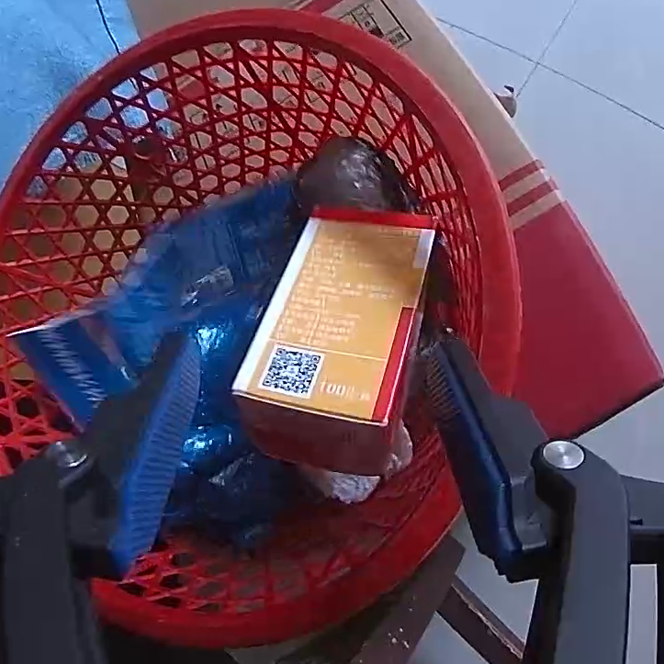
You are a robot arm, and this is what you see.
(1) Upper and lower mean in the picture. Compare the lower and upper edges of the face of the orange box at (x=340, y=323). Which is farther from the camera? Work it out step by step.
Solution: Normal (right, down, forward): x=-0.10, y=-0.53, z=-0.84
Result: The upper edge
